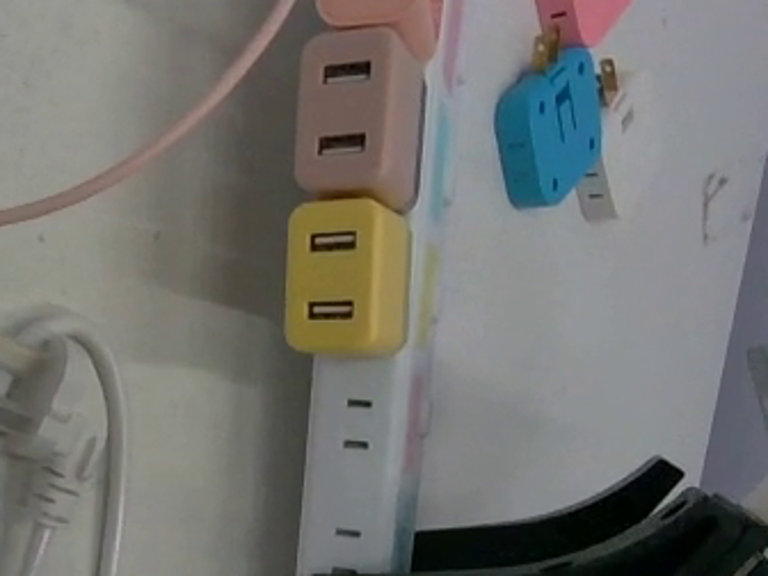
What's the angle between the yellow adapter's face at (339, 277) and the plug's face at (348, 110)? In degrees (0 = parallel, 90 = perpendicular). 6 degrees
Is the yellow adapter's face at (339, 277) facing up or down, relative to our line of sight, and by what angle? down by 1 degree
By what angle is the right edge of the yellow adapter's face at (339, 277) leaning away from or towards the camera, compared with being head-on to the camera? towards the camera by 13 degrees
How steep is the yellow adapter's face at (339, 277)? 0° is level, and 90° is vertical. 67 degrees
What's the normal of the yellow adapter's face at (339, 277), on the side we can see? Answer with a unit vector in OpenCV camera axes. [-0.19, 0.02, -0.98]
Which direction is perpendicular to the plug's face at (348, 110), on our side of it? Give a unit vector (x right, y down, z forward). [-0.18, -0.08, -0.98]
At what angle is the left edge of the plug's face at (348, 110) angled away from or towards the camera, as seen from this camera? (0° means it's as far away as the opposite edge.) away from the camera by 13 degrees
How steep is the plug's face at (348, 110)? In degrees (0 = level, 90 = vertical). 67 degrees
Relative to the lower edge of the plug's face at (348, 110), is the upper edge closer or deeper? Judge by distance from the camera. deeper
